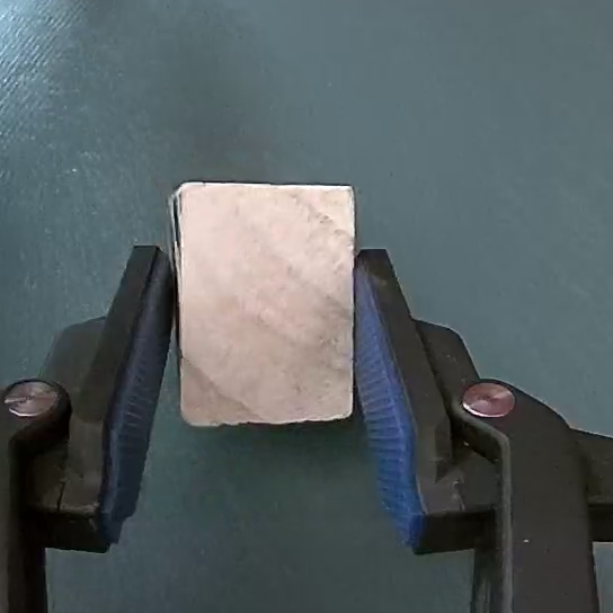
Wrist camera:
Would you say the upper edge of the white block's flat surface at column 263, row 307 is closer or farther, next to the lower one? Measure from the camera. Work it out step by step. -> Normal (right, down, forward): [0.12, 0.18, -0.98]
Result: closer
